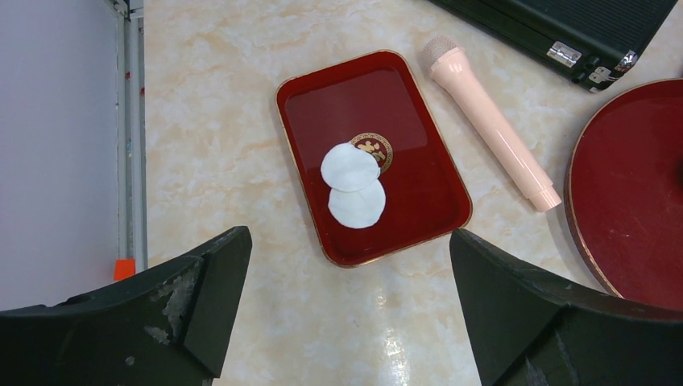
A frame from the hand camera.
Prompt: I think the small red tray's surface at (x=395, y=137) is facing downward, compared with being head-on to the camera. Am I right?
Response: No.

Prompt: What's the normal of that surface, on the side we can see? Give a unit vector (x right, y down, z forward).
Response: x=-0.07, y=-0.28, z=-0.96

